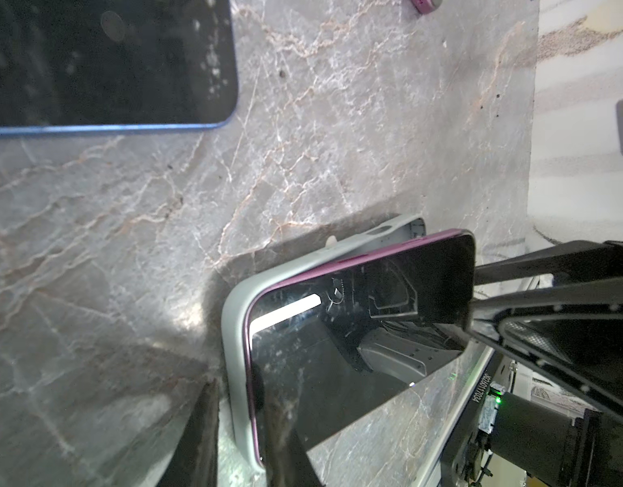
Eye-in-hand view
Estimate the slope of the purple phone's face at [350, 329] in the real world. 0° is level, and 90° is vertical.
8°
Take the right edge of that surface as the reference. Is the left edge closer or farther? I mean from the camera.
closer
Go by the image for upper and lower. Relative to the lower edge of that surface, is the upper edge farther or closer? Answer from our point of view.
closer
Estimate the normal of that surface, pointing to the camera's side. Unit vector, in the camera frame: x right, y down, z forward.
[0.66, 0.13, -0.74]
